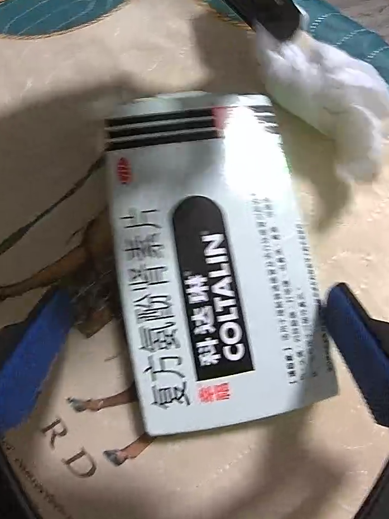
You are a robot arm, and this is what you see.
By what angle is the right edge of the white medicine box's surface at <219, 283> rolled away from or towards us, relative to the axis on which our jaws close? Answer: 1 degree towards us
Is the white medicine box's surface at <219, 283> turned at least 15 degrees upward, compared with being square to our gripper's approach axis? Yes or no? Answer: yes
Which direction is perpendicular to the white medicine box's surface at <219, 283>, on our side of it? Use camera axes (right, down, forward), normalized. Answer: (-0.03, -0.14, -0.99)
